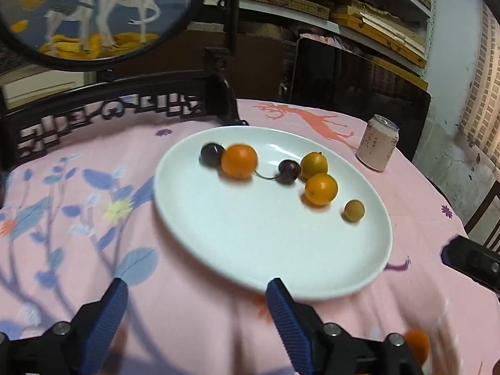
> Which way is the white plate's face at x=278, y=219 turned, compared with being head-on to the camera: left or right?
right
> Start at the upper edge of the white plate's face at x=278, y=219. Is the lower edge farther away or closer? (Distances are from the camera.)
closer
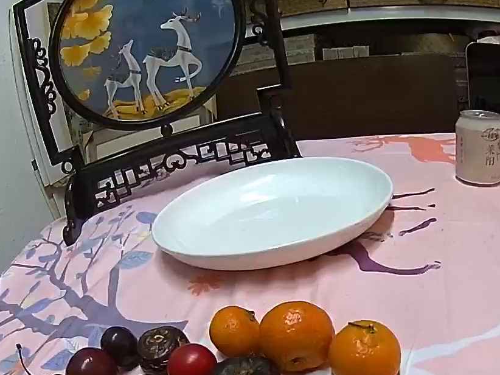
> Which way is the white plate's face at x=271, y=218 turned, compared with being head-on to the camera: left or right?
left
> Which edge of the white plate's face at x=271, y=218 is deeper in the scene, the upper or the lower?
the upper edge
